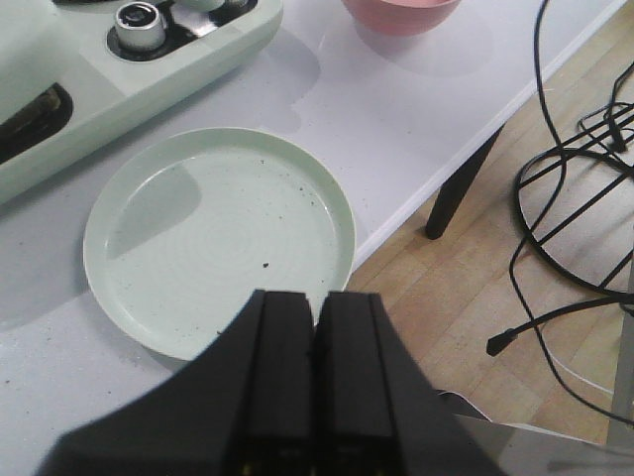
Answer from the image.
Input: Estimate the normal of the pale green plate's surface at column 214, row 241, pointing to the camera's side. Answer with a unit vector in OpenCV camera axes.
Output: [0.12, -0.47, -0.88]
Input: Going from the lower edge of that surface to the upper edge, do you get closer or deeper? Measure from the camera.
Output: Deeper.
